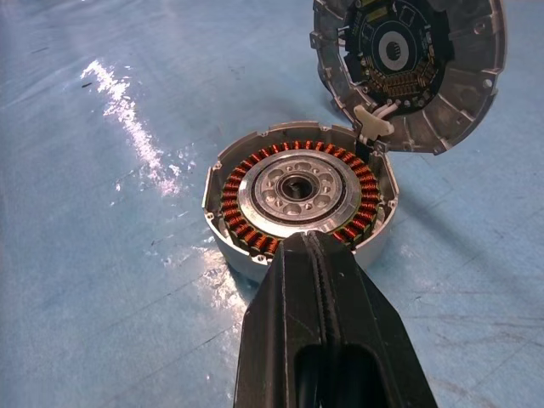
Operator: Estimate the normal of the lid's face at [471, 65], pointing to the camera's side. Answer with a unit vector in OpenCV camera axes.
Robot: [-0.85, 0.43, -0.30]
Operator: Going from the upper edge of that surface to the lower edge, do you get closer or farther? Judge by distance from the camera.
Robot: Farther
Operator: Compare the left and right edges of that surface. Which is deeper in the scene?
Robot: Left
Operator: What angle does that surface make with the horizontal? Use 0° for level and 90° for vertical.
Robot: 87°
